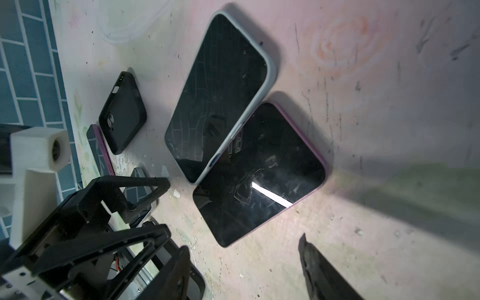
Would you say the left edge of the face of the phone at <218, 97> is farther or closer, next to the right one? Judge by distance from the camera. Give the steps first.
Normal (right, down, forward): (-0.59, 0.18, -0.79)
Result: farther
